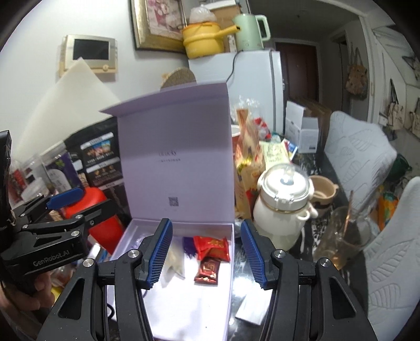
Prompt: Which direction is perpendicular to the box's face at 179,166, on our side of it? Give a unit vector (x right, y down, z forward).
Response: [-0.16, 0.19, -0.97]

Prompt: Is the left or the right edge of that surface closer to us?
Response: Right

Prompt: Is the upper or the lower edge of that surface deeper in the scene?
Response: Lower

